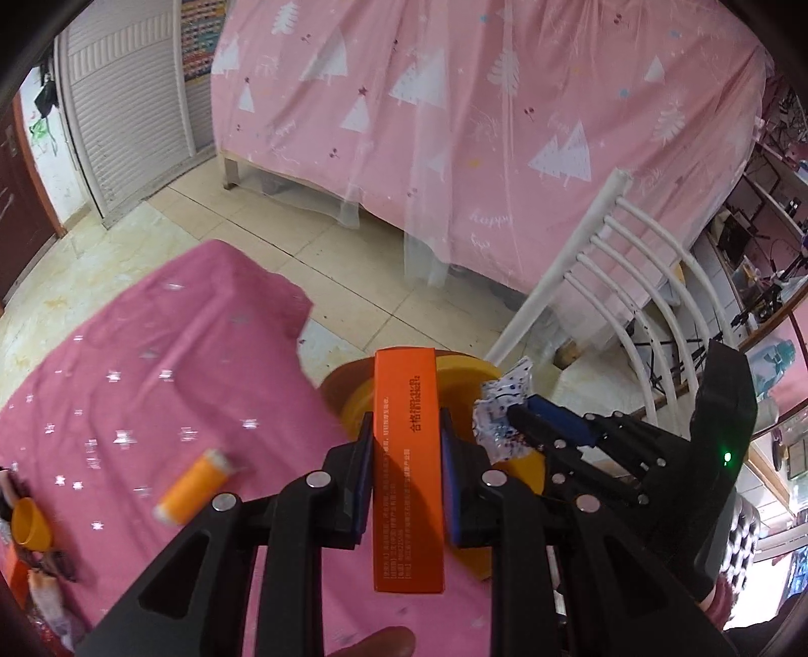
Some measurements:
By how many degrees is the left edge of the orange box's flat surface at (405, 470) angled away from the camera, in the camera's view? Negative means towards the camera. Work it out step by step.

Normal (right, down, forward): (-0.03, -0.55, -0.83)
Result: 2

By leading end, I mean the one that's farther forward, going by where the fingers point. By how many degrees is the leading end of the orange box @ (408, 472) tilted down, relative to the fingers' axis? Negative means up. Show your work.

Ends: upper (406, 347); lower (409, 594)
Axis, lower to upper (right, down, forward): (-0.01, -0.84, 0.55)
Fingers: (0.00, -0.22, 0.98)
Result: -44

